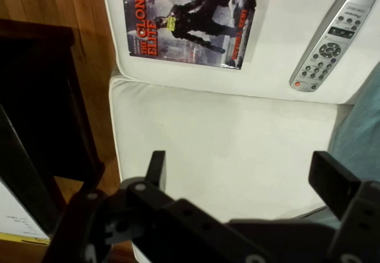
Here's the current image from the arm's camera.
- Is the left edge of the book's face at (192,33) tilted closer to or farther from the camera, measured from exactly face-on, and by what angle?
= farther by 5°
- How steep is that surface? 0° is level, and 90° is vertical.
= 3°
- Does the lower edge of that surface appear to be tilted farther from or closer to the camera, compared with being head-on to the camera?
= farther
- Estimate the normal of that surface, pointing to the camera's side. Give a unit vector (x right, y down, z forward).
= [-0.09, 0.70, -0.71]
